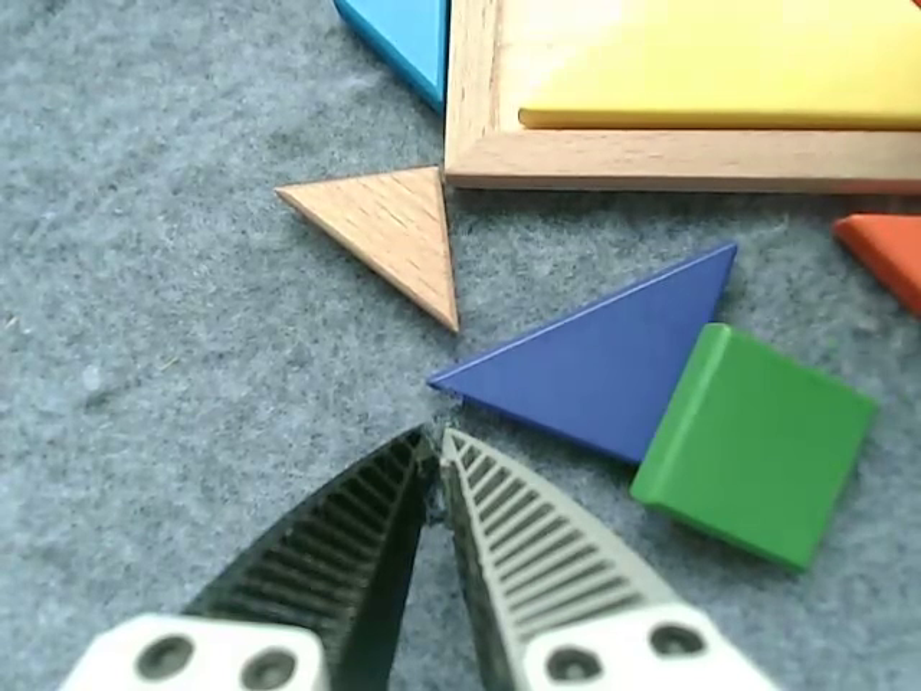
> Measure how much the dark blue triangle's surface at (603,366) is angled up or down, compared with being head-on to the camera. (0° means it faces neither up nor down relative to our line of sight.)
up by 2°
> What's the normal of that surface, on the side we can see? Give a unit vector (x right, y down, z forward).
x=-0.08, y=-0.07, z=-0.99
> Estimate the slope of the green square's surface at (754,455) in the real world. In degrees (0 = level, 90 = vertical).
14°
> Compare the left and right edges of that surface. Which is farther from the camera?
right
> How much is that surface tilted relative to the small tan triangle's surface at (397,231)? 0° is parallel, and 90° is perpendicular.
11°
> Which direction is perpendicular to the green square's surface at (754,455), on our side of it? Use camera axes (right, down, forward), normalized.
x=0.14, y=0.01, z=-0.99
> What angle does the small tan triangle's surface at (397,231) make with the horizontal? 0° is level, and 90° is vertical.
4°
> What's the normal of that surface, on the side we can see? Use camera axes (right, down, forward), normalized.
x=-0.03, y=-0.06, z=-1.00
